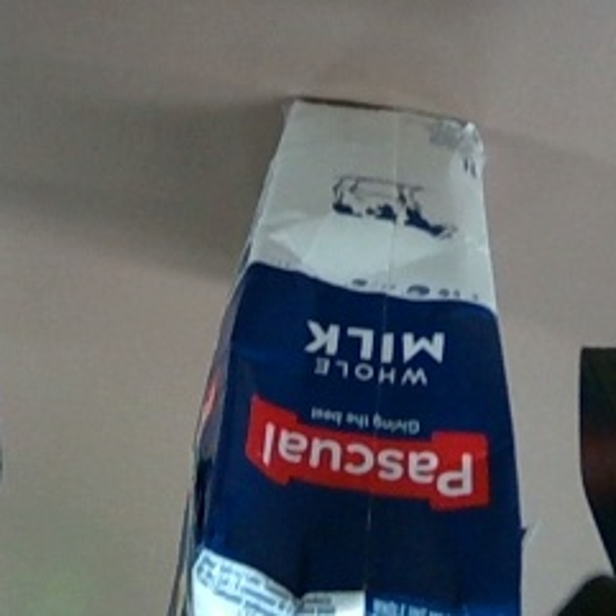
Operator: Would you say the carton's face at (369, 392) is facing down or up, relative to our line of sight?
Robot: up
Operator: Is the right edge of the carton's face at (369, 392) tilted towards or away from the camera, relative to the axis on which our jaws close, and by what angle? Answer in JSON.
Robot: {"direction": "away", "degrees": 7}
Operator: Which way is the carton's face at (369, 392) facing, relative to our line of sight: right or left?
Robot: right
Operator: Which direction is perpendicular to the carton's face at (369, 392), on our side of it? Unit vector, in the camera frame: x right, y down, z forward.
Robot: (0.08, -0.74, -0.67)
